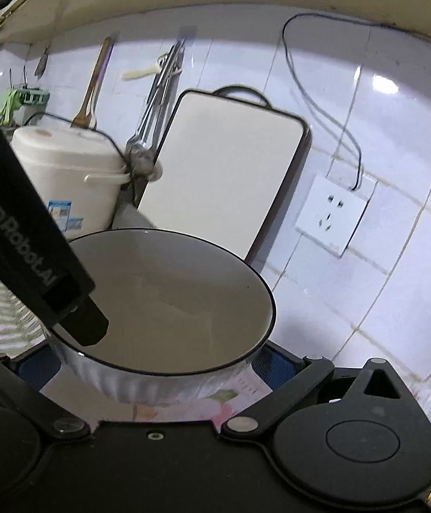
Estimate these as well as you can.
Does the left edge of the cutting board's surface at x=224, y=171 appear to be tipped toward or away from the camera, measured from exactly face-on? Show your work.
Normal (right, down, forward): [-0.54, 0.00, -0.84]
Result: Away
